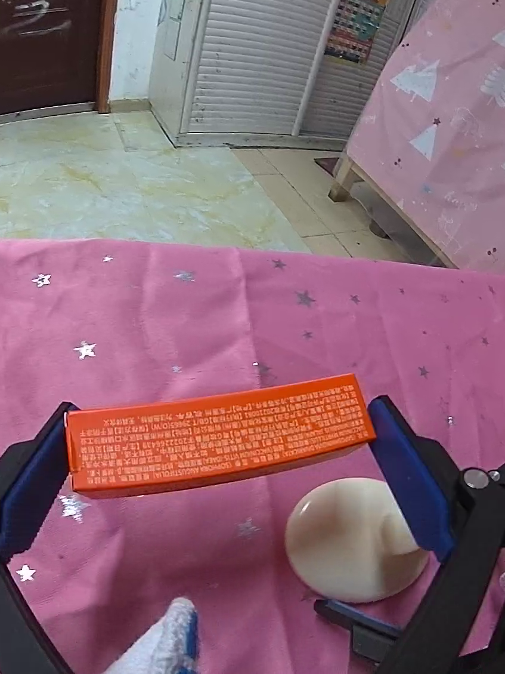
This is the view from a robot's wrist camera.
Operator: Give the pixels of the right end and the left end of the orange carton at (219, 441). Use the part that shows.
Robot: (368, 406) and (68, 461)
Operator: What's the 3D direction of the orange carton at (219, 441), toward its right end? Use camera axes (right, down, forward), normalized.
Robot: x=0.95, y=-0.13, z=0.29
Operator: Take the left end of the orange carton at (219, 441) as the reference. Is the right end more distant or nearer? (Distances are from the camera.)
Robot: more distant
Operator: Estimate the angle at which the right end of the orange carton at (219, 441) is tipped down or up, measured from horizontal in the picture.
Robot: up by 10°
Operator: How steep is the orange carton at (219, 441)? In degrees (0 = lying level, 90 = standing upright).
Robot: 5°
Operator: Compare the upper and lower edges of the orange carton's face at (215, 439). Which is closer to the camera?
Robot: lower
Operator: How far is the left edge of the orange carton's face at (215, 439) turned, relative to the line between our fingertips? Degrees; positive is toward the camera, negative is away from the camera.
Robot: 6
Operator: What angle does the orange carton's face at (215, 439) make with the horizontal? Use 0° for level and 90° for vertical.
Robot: 5°
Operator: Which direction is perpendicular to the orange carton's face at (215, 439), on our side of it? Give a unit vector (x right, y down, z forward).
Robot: x=0.18, y=-0.52, z=-0.84
